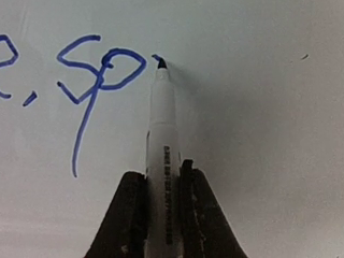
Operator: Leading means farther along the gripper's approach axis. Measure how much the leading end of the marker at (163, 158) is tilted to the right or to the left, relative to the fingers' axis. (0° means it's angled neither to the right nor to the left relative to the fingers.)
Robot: 0°.
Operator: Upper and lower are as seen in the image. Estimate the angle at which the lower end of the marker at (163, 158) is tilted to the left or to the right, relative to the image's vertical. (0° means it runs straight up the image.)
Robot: To the right by 1°.
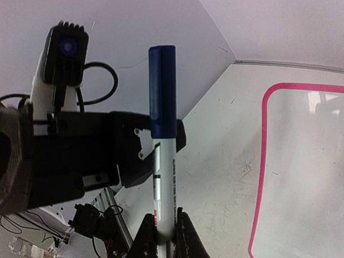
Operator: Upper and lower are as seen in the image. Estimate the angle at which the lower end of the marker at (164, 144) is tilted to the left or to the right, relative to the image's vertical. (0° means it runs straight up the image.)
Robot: To the right by 1°.
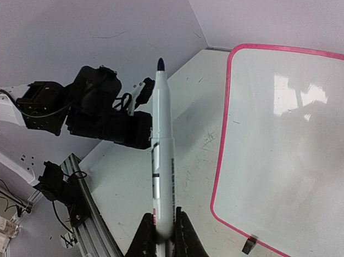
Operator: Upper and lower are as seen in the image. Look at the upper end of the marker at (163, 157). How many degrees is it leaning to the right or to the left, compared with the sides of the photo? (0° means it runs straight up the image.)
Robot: To the left by 1°.
